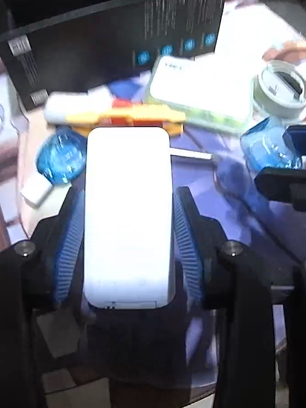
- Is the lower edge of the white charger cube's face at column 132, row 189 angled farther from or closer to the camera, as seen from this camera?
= closer
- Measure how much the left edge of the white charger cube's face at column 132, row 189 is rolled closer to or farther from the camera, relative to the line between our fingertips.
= 2° farther
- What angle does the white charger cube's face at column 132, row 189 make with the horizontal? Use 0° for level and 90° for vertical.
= 3°
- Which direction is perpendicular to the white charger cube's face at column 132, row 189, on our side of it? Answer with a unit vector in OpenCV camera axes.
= [0.06, -0.28, -0.96]
